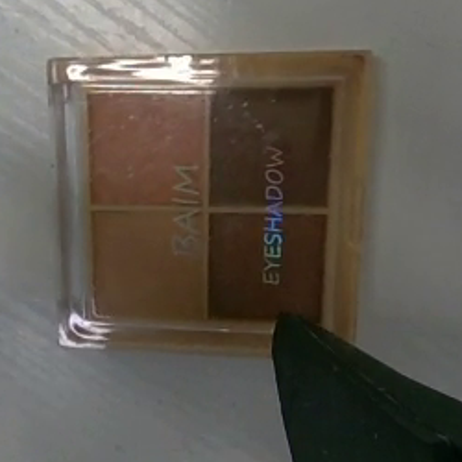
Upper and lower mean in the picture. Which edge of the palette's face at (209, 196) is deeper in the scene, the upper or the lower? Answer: the lower edge
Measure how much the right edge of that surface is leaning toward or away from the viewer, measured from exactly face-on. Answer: toward the viewer by 4 deg
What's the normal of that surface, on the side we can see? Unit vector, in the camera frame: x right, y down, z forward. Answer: [-0.05, 0.23, -0.97]
